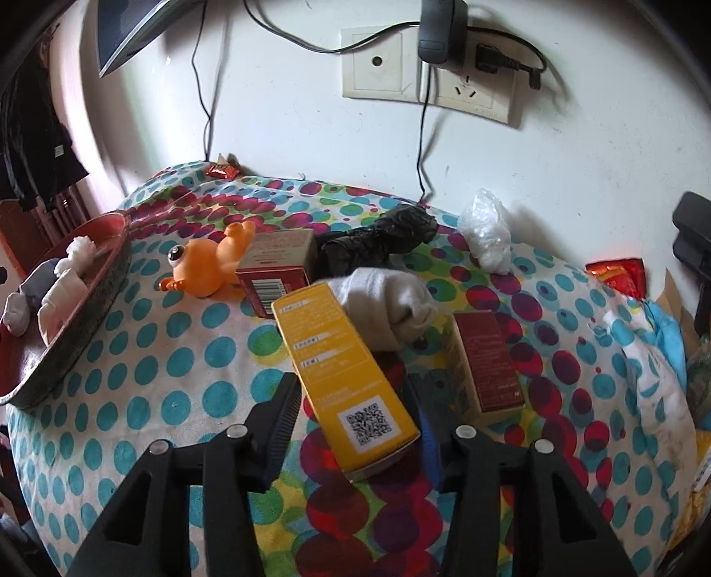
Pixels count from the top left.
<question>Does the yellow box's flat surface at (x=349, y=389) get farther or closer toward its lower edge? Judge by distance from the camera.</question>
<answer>closer</answer>
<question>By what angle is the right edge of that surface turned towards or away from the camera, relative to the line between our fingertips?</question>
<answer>towards the camera by 2 degrees</answer>
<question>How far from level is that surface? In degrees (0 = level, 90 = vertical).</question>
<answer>4 degrees</answer>
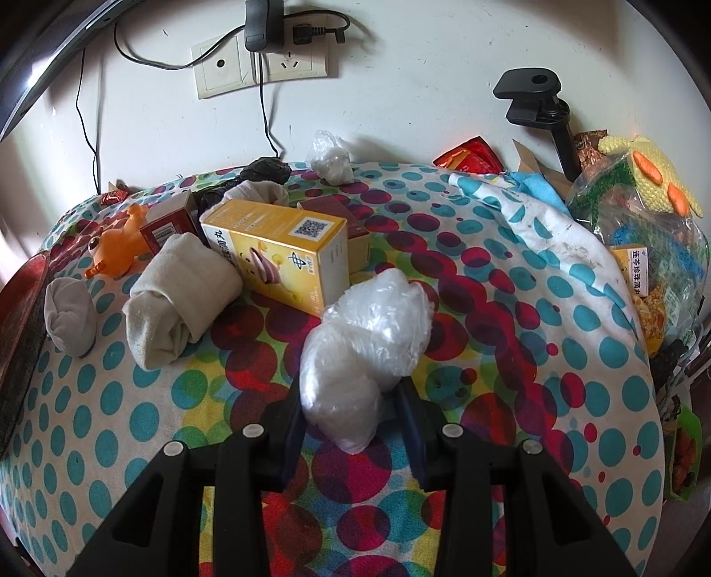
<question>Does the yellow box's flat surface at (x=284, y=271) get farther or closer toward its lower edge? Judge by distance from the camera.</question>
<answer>farther</answer>
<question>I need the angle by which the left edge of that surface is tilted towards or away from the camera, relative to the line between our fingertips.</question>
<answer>away from the camera by 26 degrees</answer>
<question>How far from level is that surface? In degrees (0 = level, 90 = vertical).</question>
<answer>90 degrees</answer>
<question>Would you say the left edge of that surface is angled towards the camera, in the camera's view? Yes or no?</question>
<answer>no</answer>
